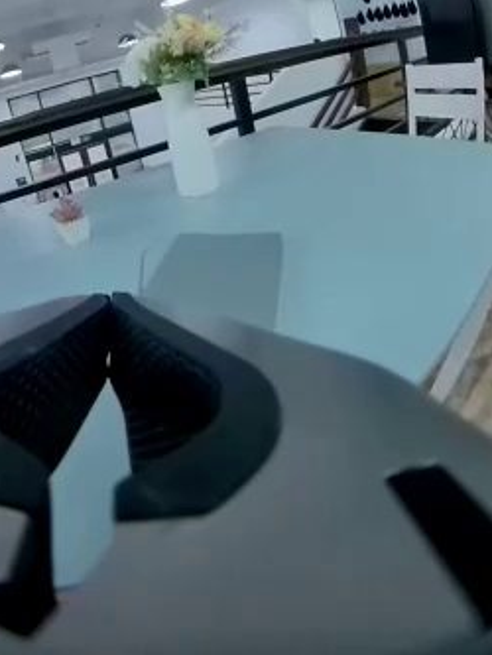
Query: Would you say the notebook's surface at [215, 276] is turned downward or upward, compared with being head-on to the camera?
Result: Up.
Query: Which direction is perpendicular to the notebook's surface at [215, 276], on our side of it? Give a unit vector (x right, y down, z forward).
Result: x=-0.05, y=-0.67, z=-0.74
